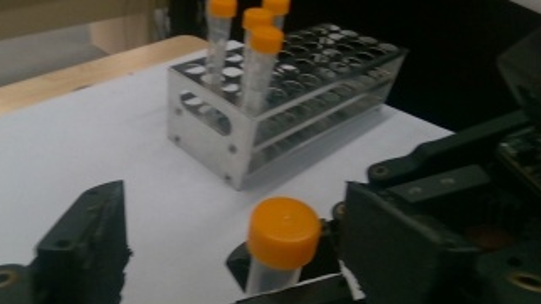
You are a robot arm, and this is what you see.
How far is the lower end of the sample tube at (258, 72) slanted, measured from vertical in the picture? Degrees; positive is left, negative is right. 12
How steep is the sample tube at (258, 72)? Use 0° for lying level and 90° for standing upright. 81 degrees
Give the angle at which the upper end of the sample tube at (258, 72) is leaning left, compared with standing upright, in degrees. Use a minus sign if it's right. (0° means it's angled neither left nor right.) -1
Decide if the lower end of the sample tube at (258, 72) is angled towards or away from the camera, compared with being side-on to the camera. away
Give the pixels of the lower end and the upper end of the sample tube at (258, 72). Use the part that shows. (249, 114) and (268, 26)
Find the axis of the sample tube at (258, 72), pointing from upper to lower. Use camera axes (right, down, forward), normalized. (-0.20, 0.71, 0.68)
